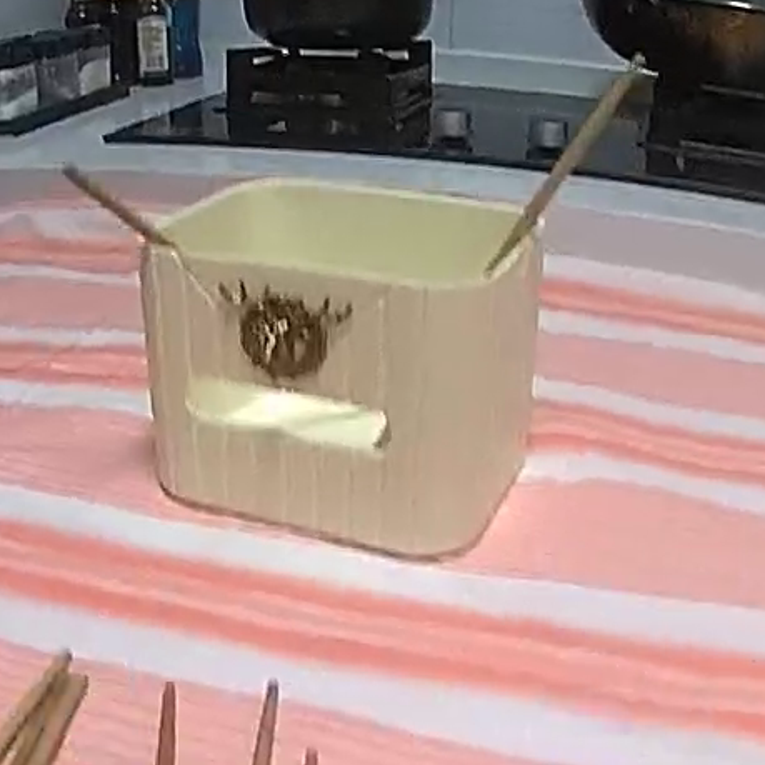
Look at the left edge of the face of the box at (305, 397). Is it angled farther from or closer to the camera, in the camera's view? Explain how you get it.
Normal (right, down, forward): [-0.37, 0.39, -0.85]
Result: Farther.
